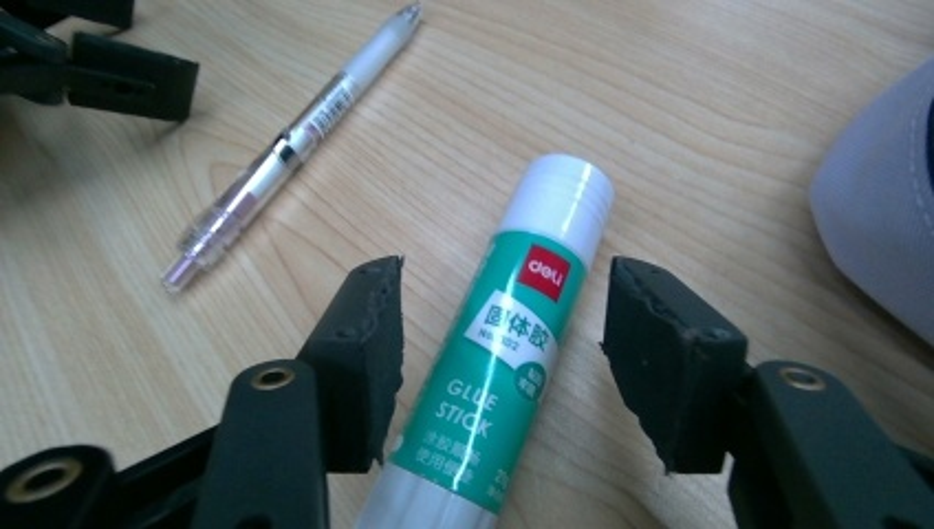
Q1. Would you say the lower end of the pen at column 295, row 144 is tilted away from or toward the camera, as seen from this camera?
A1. toward the camera

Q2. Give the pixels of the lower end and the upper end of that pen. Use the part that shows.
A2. column 165, row 288 and column 421, row 5

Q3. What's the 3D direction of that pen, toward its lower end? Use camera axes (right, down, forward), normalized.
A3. [-0.47, 0.78, -0.41]

